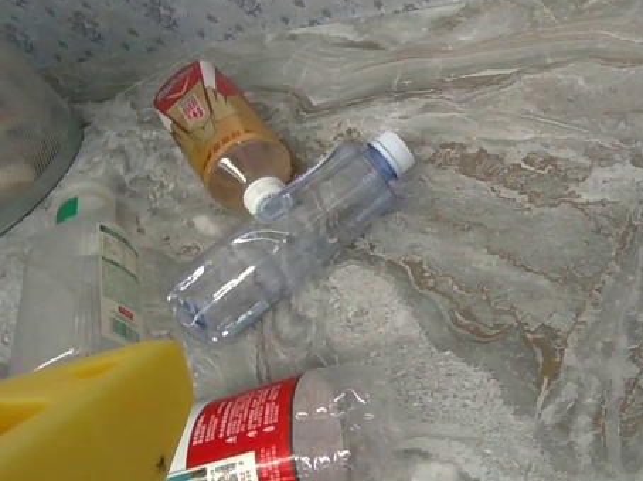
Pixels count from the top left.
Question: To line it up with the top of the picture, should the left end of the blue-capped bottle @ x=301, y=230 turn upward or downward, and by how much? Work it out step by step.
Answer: Ends: left x=183, y=328; right x=405, y=144
Result: Turn it 40 degrees upward.

